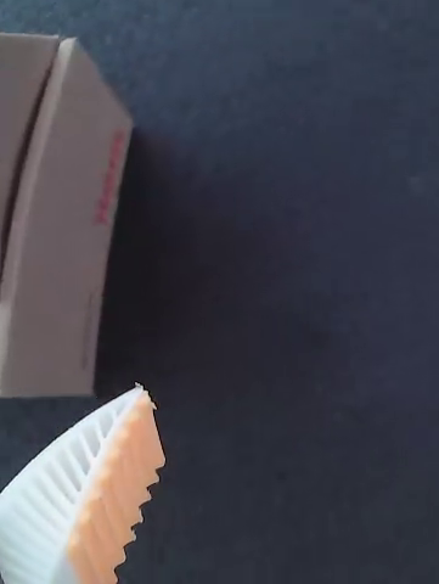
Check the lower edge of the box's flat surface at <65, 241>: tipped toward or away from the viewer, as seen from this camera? away from the viewer
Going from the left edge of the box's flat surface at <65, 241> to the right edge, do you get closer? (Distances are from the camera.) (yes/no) no
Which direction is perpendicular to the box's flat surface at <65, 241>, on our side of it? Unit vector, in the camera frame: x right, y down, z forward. (0.98, 0.11, -0.18)
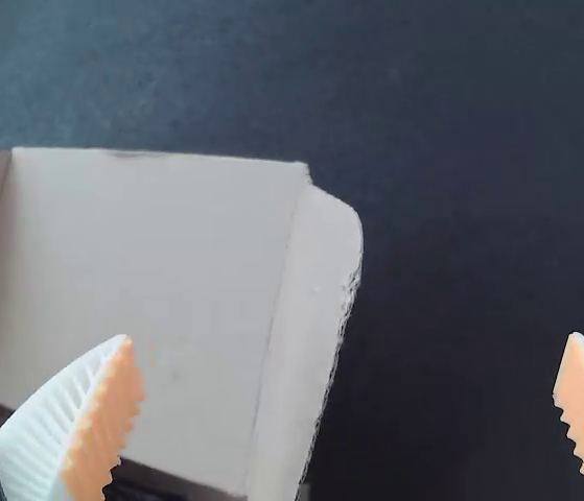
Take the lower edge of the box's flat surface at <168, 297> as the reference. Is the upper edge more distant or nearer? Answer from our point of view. more distant
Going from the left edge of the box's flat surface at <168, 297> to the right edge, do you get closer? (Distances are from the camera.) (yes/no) yes
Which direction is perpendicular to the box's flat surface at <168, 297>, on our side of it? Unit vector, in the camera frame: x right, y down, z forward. (-0.25, -0.24, -0.94)
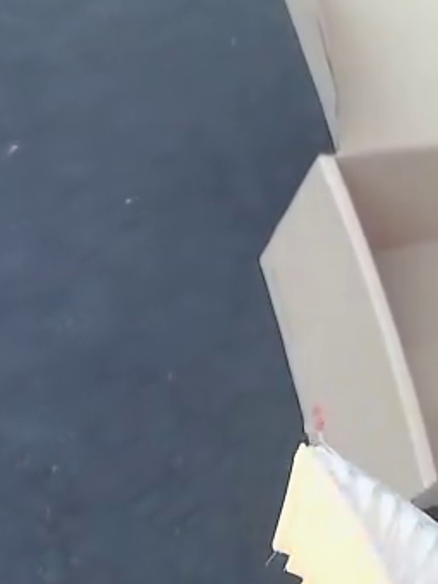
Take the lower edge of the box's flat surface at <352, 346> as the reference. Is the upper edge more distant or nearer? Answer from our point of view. nearer
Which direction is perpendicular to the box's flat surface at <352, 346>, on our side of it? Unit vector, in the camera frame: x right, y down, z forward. (-0.93, 0.17, -0.33)
